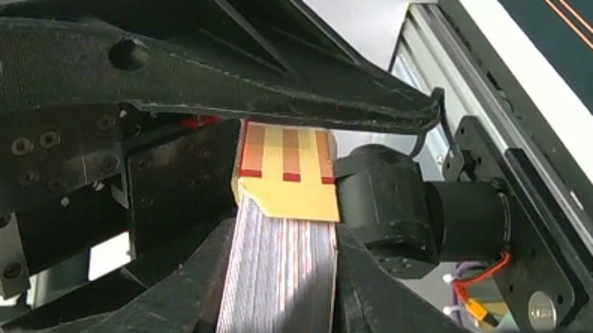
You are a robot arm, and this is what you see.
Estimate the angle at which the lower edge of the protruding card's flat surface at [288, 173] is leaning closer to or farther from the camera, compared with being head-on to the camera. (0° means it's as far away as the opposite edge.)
closer by 65 degrees
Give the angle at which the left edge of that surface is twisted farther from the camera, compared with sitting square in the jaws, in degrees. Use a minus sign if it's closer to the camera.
-7
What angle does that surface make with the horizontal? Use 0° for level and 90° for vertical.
89 degrees
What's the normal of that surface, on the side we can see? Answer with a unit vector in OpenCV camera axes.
x=0.12, y=-0.90, z=-0.41
